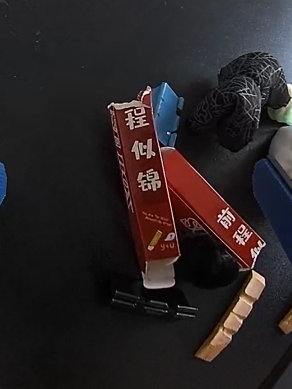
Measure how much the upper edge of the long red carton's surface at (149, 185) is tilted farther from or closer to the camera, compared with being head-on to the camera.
6° closer to the camera
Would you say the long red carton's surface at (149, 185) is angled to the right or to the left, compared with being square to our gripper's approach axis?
to the left
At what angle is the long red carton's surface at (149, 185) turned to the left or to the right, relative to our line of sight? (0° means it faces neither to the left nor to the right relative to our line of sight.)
7° to the left
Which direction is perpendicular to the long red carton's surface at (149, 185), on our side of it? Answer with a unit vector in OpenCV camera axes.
x=-0.13, y=0.14, z=-0.98
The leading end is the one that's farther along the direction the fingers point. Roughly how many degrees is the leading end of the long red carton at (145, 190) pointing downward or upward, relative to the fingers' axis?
59° upward
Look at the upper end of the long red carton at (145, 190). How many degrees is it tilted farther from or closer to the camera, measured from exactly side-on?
7° closer to the camera
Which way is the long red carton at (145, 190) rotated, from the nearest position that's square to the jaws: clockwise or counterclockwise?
counterclockwise
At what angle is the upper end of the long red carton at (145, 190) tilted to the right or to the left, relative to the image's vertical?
11° to the left
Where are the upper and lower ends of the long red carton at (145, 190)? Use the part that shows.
(127, 91) and (164, 287)
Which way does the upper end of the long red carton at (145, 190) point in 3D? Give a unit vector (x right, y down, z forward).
x=-0.18, y=-0.98, z=-0.12
